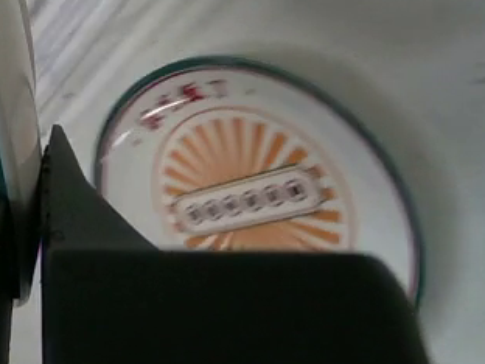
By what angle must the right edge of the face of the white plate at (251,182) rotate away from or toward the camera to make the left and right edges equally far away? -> Turn it 27 deg away from the camera
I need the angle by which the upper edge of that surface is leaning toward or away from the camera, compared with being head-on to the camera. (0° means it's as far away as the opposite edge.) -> 25 deg toward
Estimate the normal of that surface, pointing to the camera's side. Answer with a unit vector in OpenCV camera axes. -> [-0.43, 0.38, -0.82]
